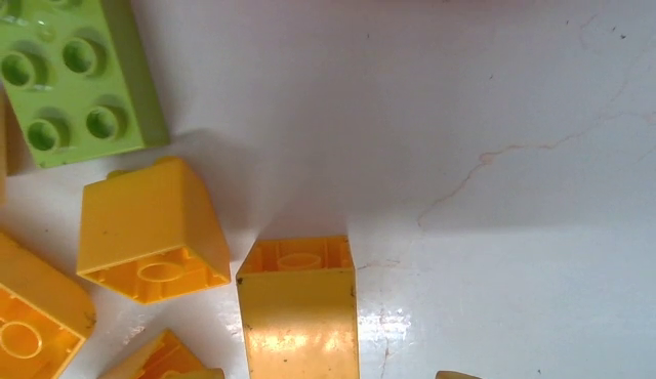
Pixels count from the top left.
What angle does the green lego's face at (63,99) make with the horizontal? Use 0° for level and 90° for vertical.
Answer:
1°
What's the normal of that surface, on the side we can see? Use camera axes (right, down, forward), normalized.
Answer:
[0.03, 0.15, -0.99]
